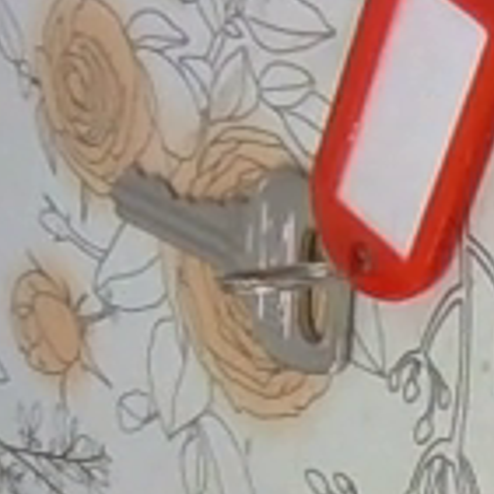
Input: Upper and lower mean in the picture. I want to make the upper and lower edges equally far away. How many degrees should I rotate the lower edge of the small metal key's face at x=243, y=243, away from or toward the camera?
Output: 0°
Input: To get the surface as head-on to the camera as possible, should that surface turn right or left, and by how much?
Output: turn it 57° right
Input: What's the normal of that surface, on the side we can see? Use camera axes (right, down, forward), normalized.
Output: [-0.84, 0.00, -0.54]
